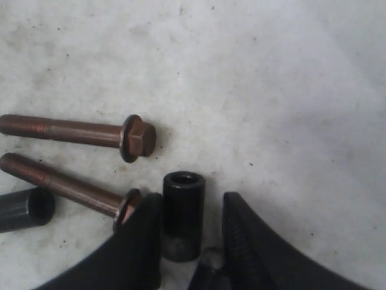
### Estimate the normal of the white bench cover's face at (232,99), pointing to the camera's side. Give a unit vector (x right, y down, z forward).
(-0.16, 0.20, -0.97)

